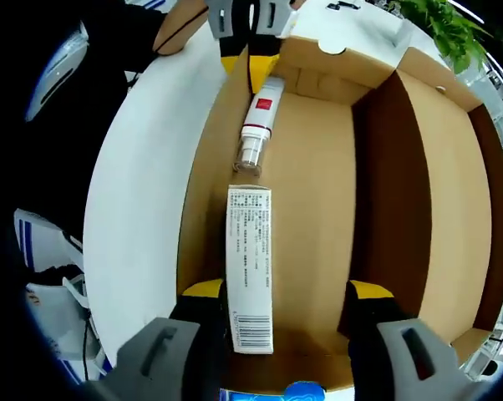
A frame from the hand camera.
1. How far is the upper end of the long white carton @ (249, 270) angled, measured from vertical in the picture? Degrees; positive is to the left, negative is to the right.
1
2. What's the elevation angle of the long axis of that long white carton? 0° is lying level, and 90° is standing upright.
3°
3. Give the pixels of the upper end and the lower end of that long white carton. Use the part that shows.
(250, 185) and (252, 354)
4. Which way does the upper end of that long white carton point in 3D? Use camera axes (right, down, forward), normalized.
[0.03, -0.97, 0.24]
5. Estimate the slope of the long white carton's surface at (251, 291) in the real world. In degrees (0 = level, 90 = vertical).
4°
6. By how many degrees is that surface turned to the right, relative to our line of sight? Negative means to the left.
-6
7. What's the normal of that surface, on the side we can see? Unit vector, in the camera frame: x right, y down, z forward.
[-0.09, -0.25, -0.96]
